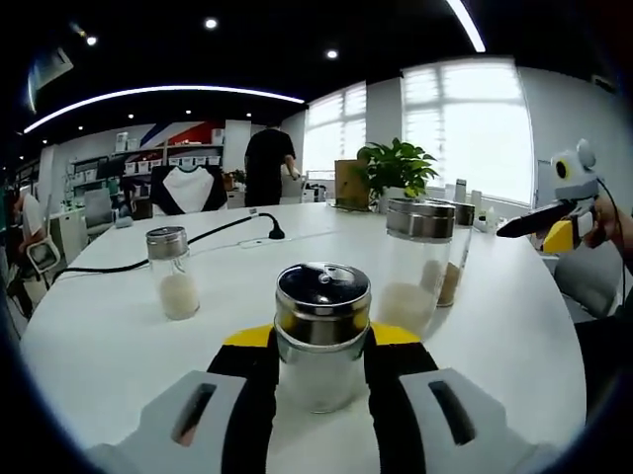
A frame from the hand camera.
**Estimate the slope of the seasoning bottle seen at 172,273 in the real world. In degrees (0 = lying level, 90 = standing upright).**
87°

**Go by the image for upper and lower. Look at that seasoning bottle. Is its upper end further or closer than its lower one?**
closer

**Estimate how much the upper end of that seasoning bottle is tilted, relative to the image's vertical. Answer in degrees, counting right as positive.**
-15

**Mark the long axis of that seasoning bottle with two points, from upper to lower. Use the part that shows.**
162,227 and 186,318

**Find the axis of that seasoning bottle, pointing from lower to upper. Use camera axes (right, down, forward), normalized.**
(-0.01, -0.96, -0.28)

